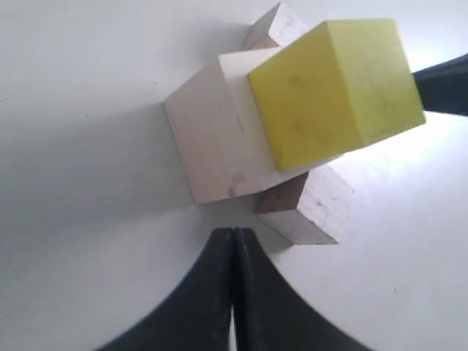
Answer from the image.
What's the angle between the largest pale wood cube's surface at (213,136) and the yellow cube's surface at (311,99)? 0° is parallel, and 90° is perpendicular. 1°
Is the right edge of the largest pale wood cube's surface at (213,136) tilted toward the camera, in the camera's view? Yep
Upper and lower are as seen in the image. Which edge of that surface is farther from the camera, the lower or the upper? Lower
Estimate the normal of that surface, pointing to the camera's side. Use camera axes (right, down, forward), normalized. x=-0.75, y=0.30, z=-0.59
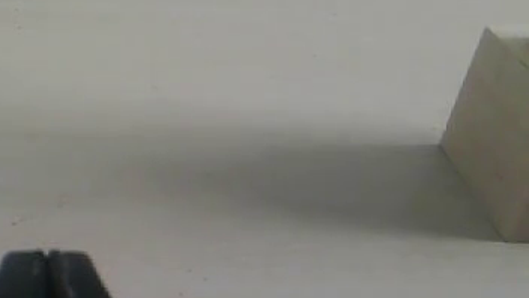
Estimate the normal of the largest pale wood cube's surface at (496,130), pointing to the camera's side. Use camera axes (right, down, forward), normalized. x=-0.97, y=-0.02, z=-0.25
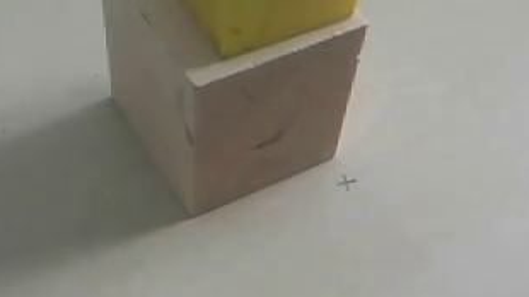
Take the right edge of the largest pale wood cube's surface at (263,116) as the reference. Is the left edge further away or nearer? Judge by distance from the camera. Nearer
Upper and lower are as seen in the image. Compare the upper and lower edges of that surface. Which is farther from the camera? Lower
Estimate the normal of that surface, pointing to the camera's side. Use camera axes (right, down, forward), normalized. x=0.51, y=0.69, z=-0.52
